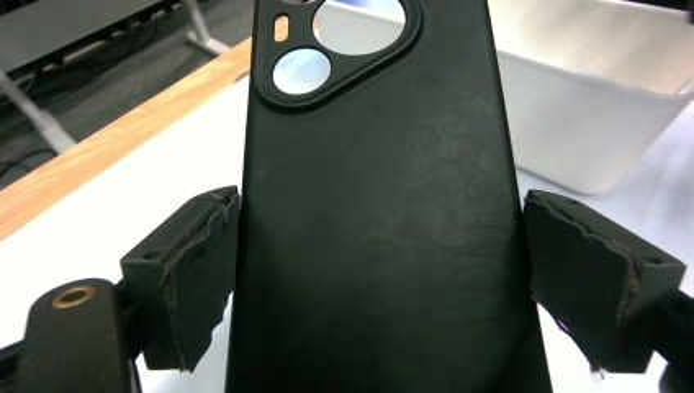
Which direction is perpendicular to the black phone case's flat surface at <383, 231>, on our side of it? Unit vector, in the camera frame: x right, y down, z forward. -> x=-0.12, y=-0.24, z=-0.96
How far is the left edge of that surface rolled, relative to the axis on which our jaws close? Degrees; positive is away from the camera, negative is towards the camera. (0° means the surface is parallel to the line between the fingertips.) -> 7
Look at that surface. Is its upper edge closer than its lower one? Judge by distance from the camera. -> no
